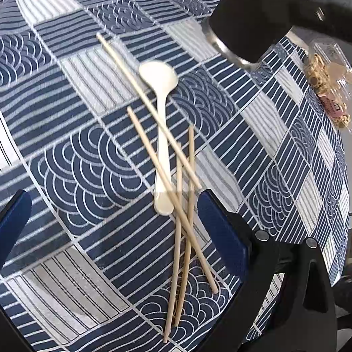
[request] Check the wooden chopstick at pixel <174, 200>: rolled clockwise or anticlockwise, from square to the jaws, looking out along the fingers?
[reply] anticlockwise
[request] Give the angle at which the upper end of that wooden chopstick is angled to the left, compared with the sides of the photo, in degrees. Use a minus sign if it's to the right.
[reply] 25
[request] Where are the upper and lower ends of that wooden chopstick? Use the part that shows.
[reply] <127, 106> and <216, 293>
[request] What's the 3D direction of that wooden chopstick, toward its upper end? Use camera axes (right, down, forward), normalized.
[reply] [-0.45, -0.89, -0.05]
